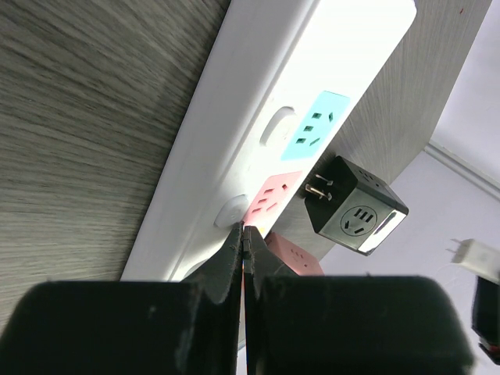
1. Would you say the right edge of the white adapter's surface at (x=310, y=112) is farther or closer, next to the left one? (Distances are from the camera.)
farther
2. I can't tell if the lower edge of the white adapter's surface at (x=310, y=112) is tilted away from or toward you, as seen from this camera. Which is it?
away
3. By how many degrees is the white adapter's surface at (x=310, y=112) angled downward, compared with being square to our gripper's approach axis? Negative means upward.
6
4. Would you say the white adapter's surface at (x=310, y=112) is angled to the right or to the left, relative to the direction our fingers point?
right
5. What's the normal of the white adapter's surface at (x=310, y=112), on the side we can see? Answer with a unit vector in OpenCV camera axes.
[0.63, 0.64, -0.43]
